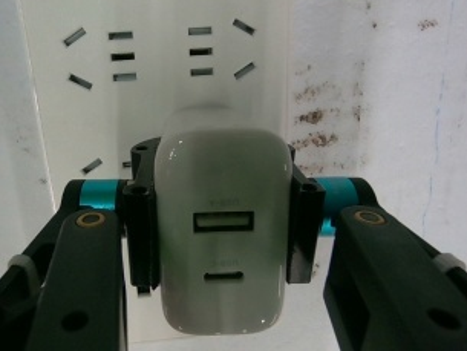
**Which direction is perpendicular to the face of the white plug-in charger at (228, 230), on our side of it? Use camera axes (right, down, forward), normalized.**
x=0.20, y=0.24, z=-0.95

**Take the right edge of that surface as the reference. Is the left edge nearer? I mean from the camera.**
Yes

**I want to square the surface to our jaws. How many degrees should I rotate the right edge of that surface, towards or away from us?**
Turn it towards us by 2°

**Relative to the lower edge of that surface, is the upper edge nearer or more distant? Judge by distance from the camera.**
Nearer

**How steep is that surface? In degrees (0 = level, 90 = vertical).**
4°

